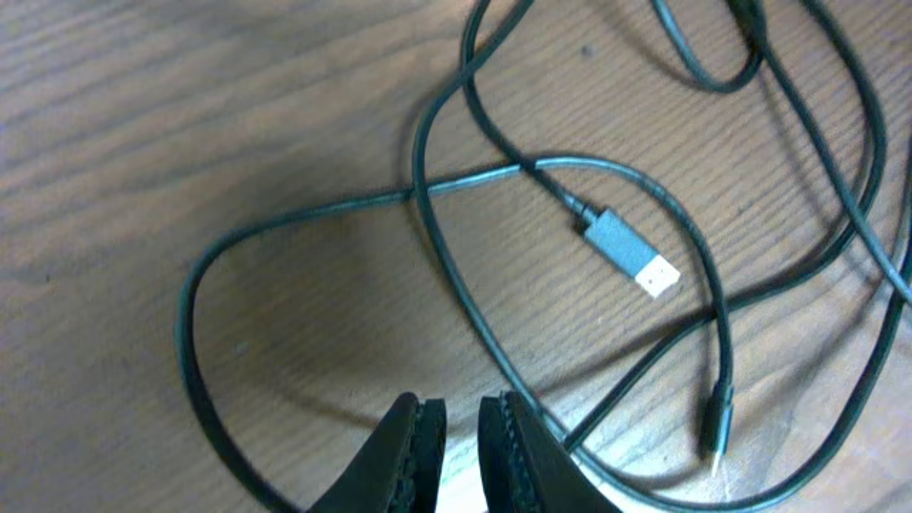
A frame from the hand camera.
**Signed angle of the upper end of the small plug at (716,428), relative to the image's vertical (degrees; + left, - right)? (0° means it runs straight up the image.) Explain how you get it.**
Ends: upper (722,384); lower (710,474)
Result: -8

